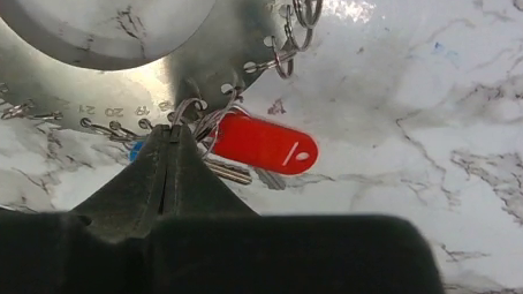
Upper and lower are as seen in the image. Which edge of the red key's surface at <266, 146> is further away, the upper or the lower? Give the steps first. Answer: Normal (right, down, forward): x=0.14, y=0.59, z=-0.79
Result: The lower edge.
